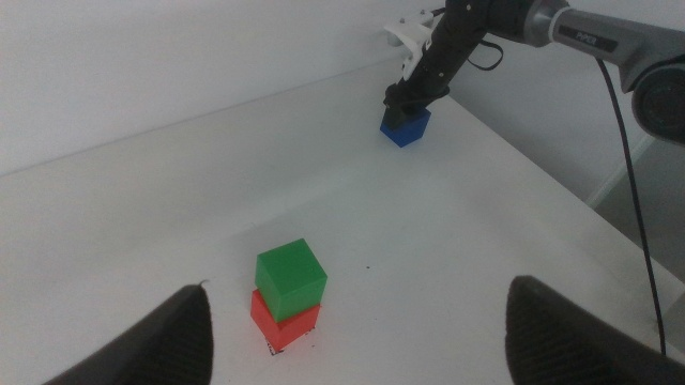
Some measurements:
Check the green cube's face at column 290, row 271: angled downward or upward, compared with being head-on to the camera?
Up.

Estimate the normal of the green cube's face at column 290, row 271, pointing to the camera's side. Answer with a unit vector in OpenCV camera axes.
[0.18, -0.63, -0.76]

